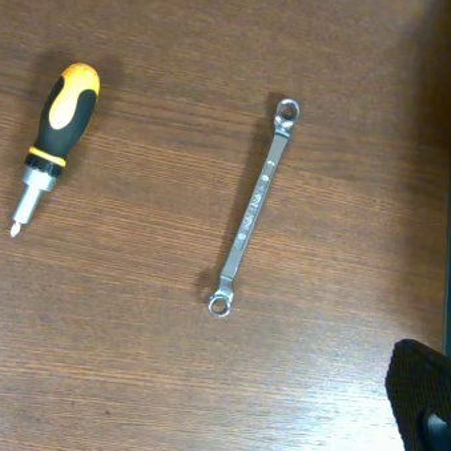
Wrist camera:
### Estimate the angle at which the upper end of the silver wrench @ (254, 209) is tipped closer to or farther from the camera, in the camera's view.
Farther by 7°

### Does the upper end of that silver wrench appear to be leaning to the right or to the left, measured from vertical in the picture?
Right

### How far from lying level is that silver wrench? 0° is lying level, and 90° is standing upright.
3°

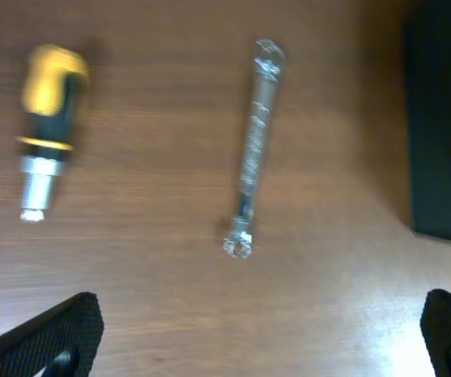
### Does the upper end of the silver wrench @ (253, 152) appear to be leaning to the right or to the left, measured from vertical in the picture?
Right

